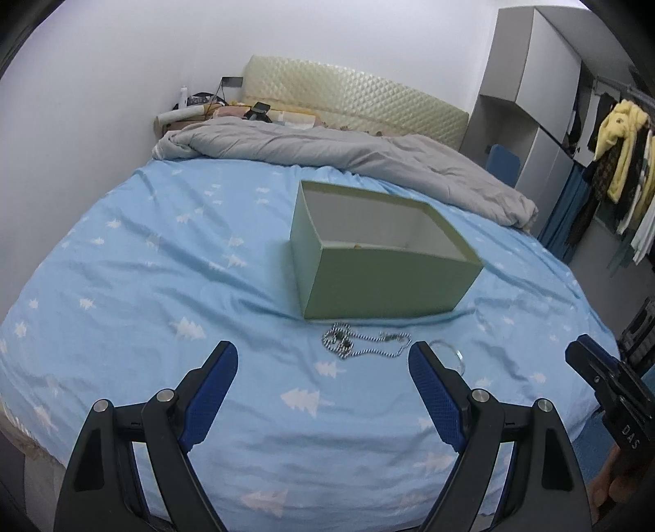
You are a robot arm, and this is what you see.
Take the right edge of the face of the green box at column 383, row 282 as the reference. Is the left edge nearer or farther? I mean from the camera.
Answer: Nearer
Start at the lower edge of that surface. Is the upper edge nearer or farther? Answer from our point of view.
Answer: Nearer
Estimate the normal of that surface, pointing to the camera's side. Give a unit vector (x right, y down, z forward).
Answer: x=0.21, y=0.60, z=-0.78
